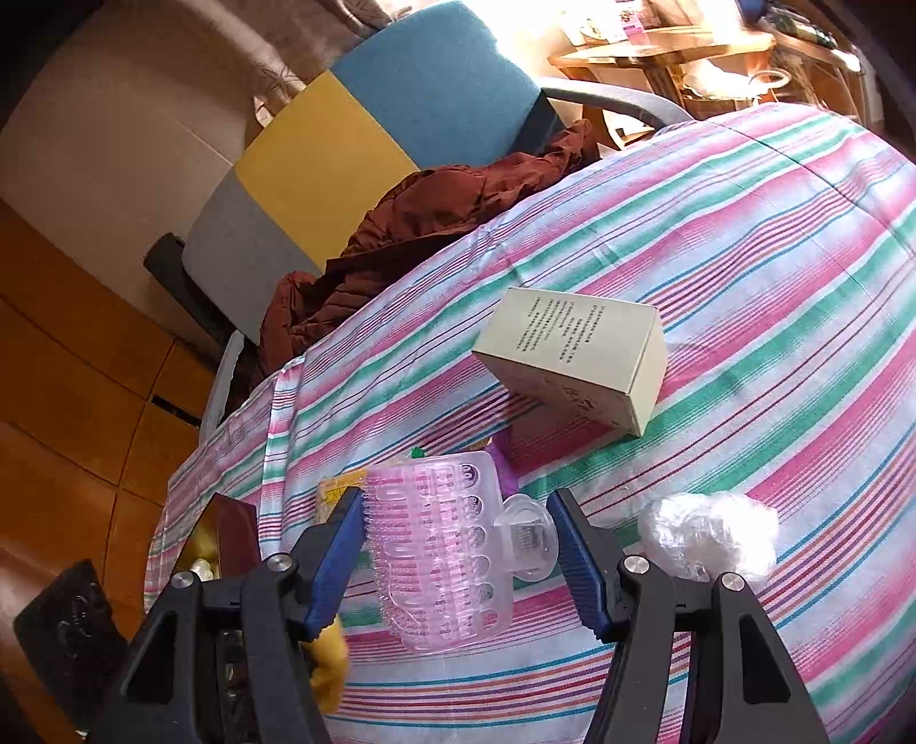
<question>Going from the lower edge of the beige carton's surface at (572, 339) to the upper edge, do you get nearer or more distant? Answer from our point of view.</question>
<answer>More distant.</answer>
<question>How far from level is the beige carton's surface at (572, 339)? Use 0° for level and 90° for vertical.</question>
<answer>1°.</answer>
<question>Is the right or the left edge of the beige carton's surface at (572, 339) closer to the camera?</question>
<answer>Right.</answer>
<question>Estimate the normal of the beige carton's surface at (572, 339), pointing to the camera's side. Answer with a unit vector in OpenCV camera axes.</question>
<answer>(-0.54, -0.50, -0.67)</answer>
